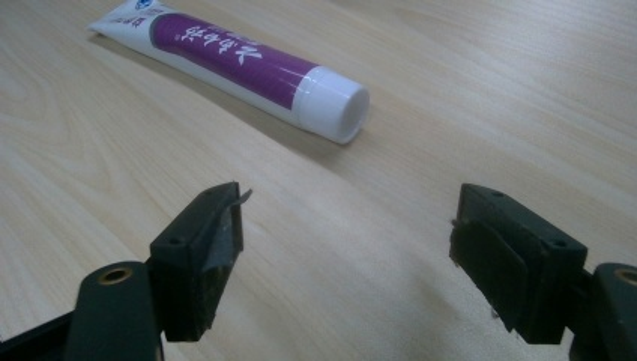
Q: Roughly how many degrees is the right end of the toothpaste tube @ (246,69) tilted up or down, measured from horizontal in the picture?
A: 23° down.
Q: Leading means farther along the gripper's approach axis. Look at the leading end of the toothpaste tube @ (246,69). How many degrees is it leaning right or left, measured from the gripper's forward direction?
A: 57° left.
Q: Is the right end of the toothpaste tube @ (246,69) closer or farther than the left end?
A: Closer.
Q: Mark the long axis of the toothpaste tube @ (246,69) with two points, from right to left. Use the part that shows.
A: (364,119) and (95,6)
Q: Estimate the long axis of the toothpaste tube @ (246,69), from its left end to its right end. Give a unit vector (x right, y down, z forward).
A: (0.80, 0.44, -0.41)
